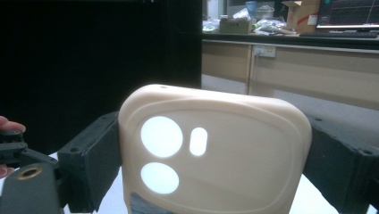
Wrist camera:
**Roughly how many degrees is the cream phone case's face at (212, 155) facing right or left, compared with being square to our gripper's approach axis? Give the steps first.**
Normal (right, down, forward): [-0.13, 0.22, -0.97]
Fingers: [0.00, -0.31, 0.95]
Result: 8° left.

